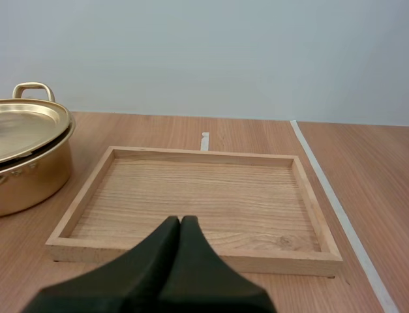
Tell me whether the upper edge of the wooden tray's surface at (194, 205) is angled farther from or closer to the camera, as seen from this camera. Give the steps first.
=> Normal (right, down, forward): [0.02, -0.81, -0.58]
Result: farther from the camera
